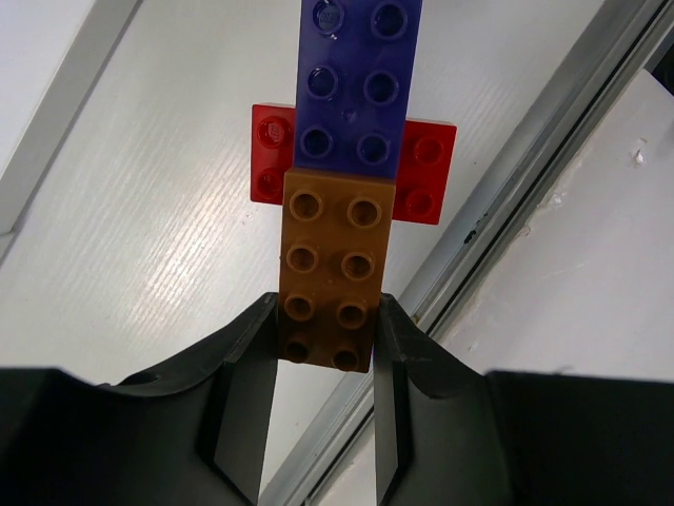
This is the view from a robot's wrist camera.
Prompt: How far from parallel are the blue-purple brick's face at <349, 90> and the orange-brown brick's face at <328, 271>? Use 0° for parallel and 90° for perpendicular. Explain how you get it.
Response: Normal (right, down, forward): (-0.08, 0.31, -0.95)
Other normal: (-0.05, 0.32, -0.95)
Result: 2 degrees

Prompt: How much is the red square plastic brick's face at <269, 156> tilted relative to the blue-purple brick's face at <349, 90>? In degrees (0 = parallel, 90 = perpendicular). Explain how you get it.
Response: Normal (right, down, forward): (-0.21, 0.25, -0.95)
Other normal: (-0.08, 0.31, -0.95)
Result: 8 degrees

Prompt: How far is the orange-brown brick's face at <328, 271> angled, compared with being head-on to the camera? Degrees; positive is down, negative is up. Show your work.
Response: Normal (right, down, forward): (-0.05, 0.32, -0.95)
Result: 21

